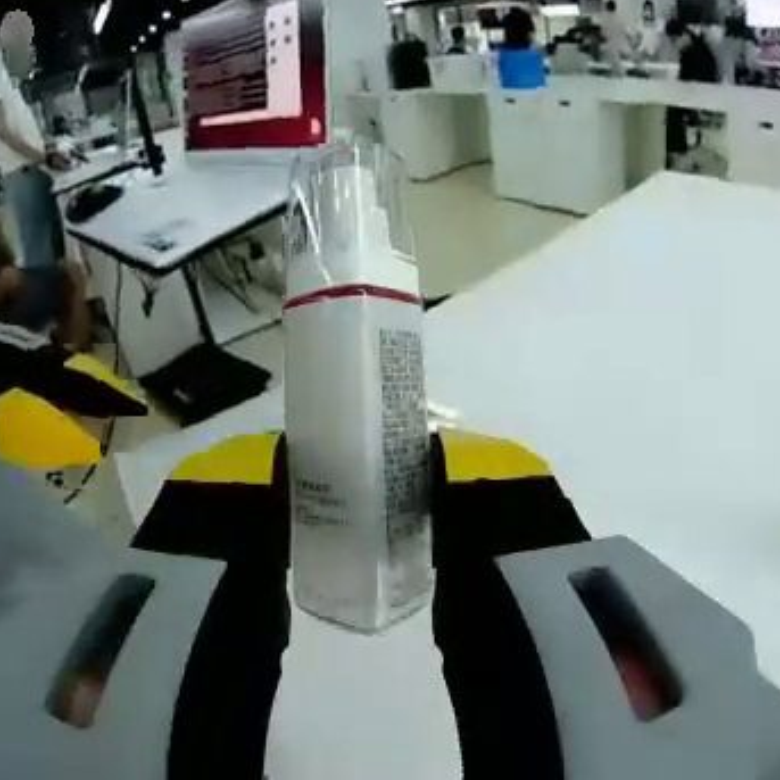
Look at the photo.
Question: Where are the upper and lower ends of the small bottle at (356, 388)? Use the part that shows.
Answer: (344, 139) and (369, 631)

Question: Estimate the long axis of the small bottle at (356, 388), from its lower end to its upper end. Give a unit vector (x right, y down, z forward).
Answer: x=-0.06, y=-1.00, z=0.00

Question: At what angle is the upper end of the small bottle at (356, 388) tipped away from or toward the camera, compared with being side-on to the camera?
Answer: 0 degrees

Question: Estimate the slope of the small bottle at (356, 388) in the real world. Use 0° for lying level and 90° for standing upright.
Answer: 51 degrees

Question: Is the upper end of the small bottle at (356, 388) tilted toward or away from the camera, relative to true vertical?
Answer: Away

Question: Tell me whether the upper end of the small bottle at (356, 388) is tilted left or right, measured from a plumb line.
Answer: Right

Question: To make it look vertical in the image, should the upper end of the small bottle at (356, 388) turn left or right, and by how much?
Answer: Turn it right by 3 degrees

